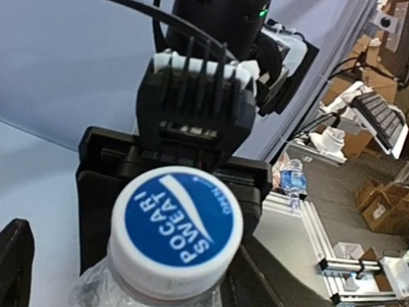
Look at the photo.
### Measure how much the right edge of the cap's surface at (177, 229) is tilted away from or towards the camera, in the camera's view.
Away by 6°.

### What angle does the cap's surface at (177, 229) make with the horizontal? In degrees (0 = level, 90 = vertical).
32°.

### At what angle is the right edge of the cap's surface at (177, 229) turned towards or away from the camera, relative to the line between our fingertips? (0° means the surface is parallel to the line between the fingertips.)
Towards by 2°.

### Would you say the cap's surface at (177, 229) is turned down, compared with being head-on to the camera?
Nope.

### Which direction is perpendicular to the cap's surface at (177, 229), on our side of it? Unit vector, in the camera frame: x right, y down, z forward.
[0.17, -0.44, -0.88]

